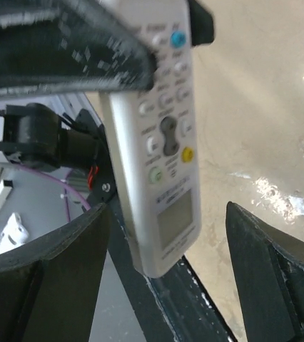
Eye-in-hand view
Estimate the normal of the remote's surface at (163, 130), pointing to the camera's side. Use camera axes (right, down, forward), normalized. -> (0.70, 0.27, -0.66)
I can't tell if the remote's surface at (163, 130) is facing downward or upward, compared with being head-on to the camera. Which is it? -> Downward
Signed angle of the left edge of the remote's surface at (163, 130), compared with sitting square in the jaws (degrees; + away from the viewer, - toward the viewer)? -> -48
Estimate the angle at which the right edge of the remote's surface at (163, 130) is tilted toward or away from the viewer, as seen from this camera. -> Away from the viewer by 48 deg
